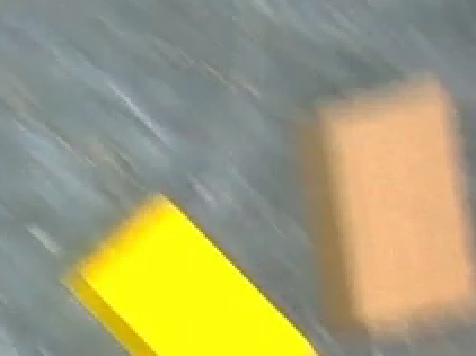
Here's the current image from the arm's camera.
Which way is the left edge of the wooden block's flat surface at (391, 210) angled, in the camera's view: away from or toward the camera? Toward.
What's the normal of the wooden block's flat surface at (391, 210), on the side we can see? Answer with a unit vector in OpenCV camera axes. [0.50, -0.15, -0.85]
